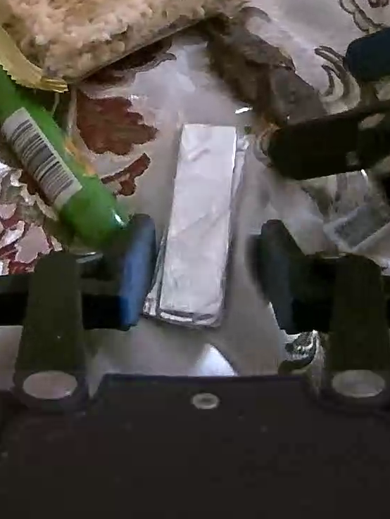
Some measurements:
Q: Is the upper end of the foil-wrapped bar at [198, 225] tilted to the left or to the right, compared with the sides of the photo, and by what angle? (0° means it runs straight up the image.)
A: 10 deg right
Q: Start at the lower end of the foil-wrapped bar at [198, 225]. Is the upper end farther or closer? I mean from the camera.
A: farther
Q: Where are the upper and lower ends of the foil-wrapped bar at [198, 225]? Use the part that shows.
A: [217, 124] and [180, 325]
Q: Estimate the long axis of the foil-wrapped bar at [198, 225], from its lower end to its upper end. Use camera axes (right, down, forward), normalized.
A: x=0.16, y=-0.89, z=0.42
